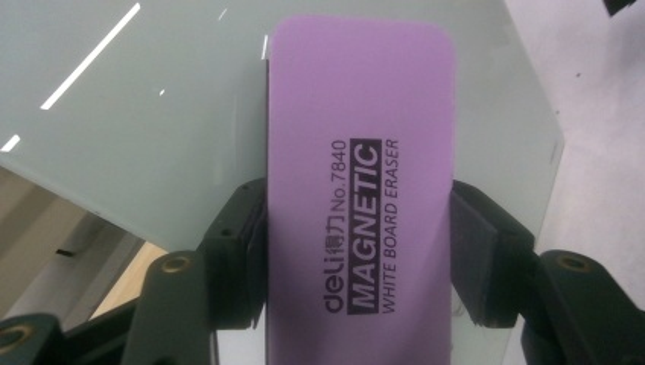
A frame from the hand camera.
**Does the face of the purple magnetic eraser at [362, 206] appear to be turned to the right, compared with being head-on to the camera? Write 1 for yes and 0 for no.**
1

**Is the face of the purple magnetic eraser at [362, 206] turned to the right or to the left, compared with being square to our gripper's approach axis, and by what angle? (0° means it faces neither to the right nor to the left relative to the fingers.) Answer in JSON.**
{"direction": "right", "degrees": 6}

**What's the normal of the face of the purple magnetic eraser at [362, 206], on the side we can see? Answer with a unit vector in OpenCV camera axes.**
[0.10, 0.00, -0.99]

